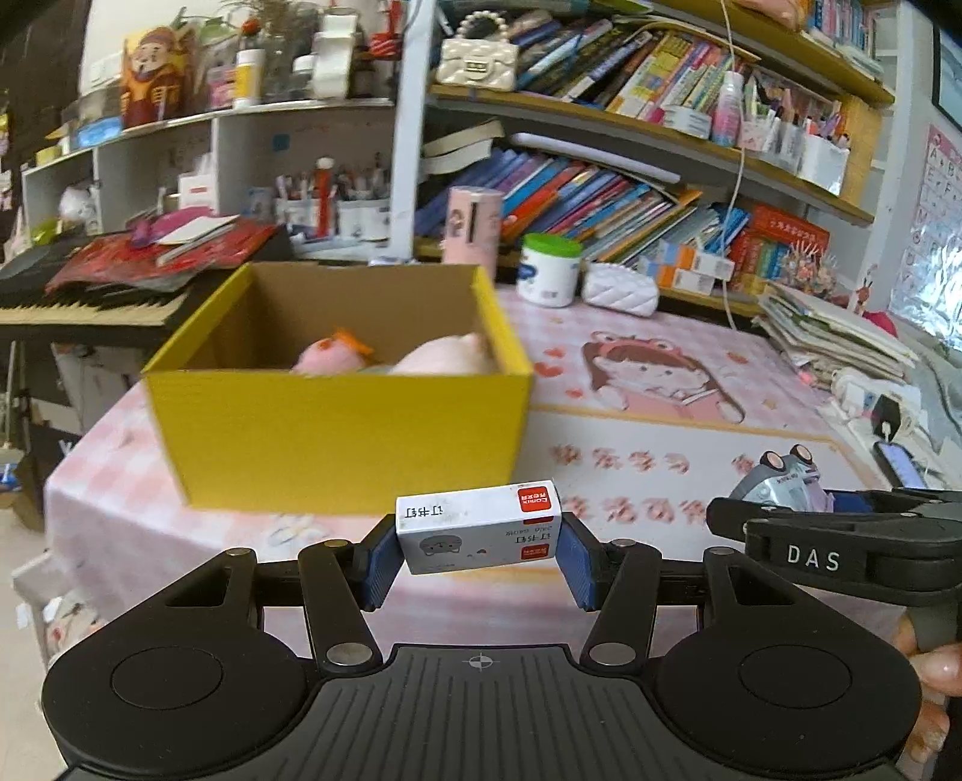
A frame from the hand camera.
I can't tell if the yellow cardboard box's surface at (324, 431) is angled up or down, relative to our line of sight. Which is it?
Down.
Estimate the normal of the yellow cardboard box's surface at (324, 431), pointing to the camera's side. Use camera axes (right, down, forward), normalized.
[0.13, 0.56, -0.82]
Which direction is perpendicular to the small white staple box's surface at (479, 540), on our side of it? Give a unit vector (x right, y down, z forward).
[0.10, 0.45, -0.89]
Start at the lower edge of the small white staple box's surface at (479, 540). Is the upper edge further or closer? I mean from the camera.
Closer.
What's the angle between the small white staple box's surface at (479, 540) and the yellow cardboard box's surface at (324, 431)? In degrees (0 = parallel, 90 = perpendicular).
8 degrees.
